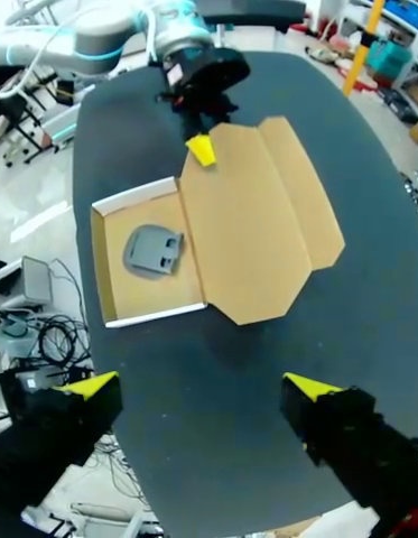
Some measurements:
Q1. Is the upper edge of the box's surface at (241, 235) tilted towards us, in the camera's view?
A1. No

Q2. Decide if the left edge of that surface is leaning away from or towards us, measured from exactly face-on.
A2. Away

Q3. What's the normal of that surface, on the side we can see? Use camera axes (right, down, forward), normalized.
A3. [-0.32, -0.08, -0.94]

